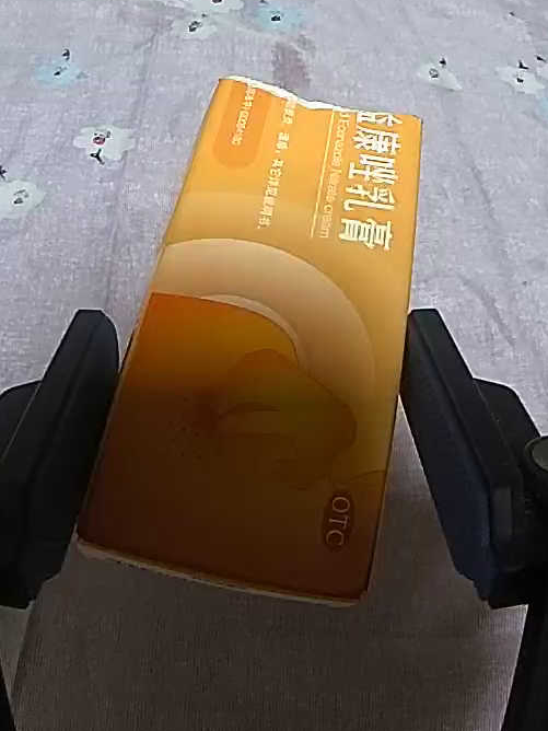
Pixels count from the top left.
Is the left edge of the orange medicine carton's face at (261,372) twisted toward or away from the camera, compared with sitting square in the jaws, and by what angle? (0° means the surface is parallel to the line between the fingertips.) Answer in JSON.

{"direction": "toward", "degrees": 3}

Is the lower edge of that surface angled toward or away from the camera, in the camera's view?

Toward.

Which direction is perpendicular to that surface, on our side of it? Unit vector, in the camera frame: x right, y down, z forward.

(0.08, -0.39, -0.92)

